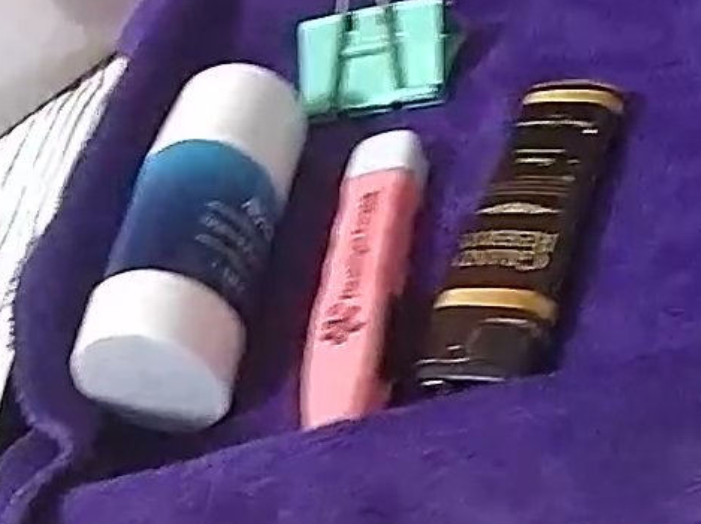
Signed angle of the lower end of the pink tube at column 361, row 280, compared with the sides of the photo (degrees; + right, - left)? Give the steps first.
Ends: lower column 333, row 434; upper column 399, row 129
Result: -12
